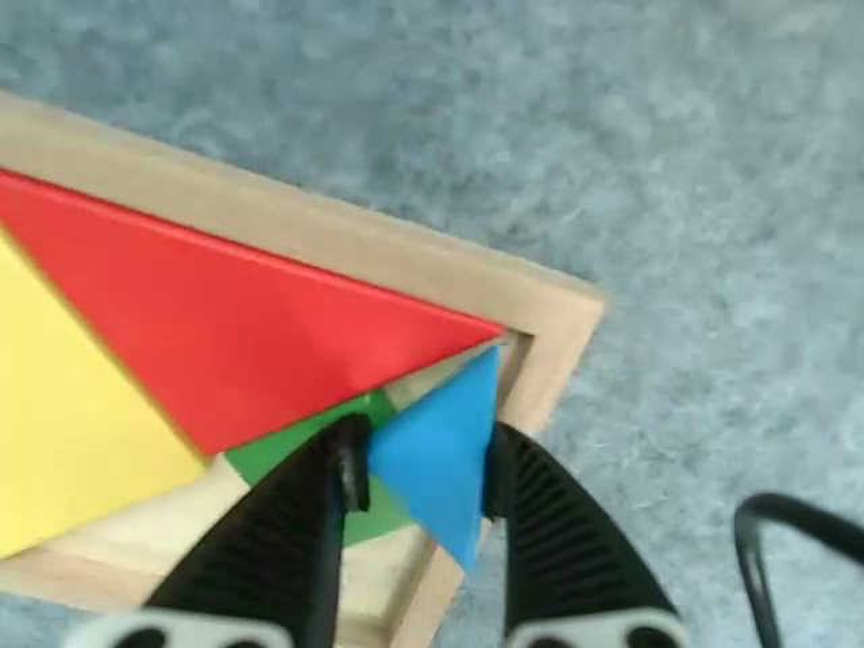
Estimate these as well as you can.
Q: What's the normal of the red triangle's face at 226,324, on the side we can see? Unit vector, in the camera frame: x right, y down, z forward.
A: (-0.05, 0.47, -0.88)
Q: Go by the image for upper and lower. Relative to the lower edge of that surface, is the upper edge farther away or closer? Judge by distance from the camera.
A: Closer
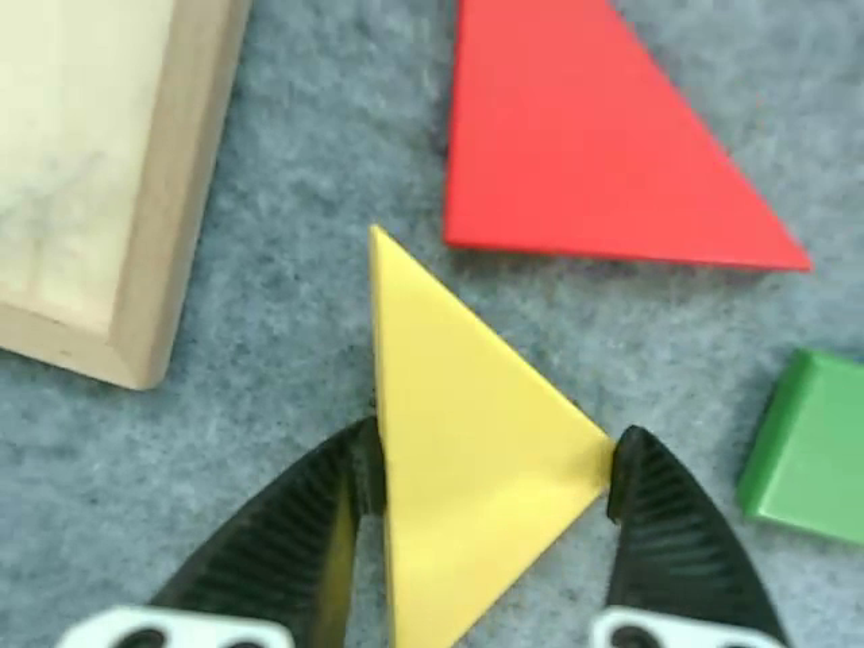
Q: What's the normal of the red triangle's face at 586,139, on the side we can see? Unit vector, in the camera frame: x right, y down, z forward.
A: (-0.07, 0.17, -0.98)
